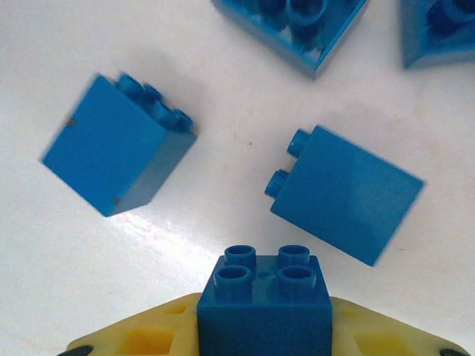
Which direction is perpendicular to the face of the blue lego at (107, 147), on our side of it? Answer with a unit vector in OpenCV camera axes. x=-0.20, y=0.06, z=-0.98
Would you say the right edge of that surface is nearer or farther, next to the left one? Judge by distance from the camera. nearer
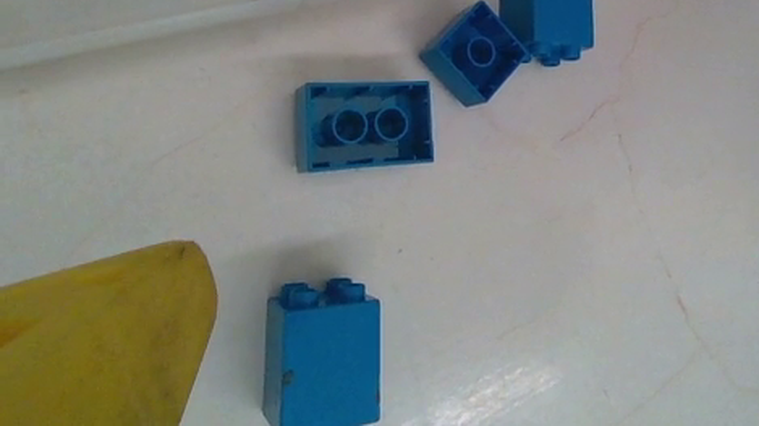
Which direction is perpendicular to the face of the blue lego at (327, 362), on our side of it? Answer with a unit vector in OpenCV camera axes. x=0.31, y=0.03, z=-0.95
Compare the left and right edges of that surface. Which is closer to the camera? the left edge
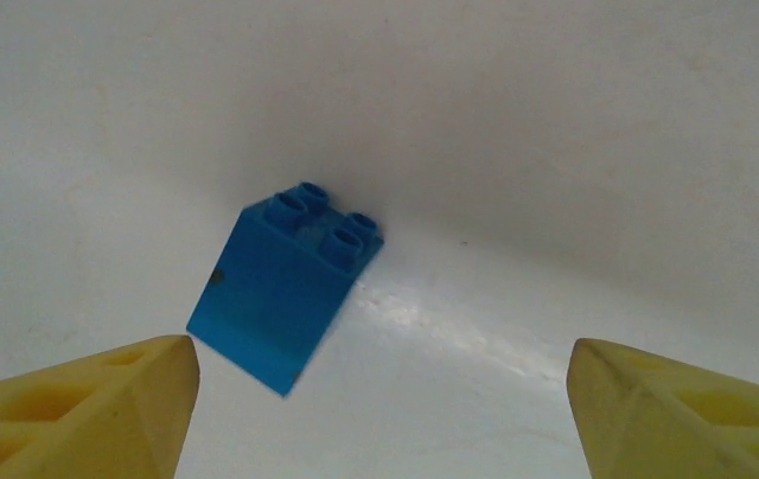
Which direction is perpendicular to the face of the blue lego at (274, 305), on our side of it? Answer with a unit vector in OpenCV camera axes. x=-0.23, y=0.27, z=-0.94
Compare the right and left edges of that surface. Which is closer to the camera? the right edge
